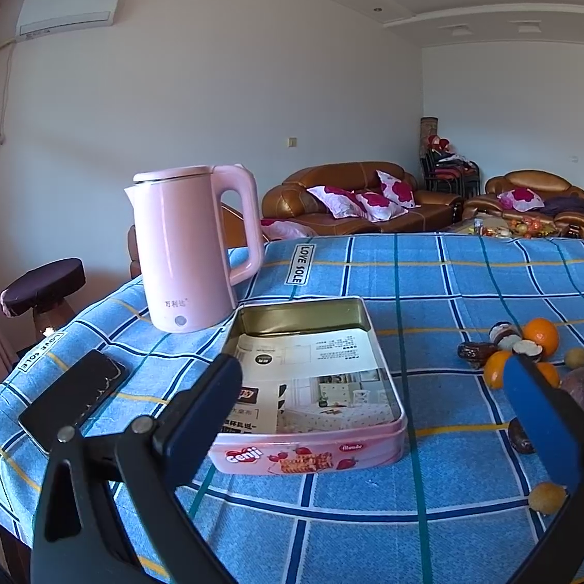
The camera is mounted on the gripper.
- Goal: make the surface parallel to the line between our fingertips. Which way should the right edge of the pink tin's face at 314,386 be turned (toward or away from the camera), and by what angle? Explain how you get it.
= Normal (right, down, forward): (-0.10, -0.90, -0.42)
Line between the fingertips: (0.97, 0.02, -0.23)
Result: turn it away from the camera by 1 deg
